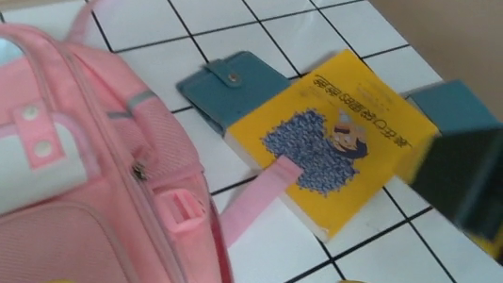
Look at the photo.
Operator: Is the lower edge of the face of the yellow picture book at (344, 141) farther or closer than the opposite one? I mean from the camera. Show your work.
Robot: Normal (right, down, forward): [0.29, -0.53, -0.80]
Result: closer
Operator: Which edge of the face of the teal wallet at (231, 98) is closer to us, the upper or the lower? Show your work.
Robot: Normal (right, down, forward): [0.22, -0.58, -0.78]
Result: the lower edge
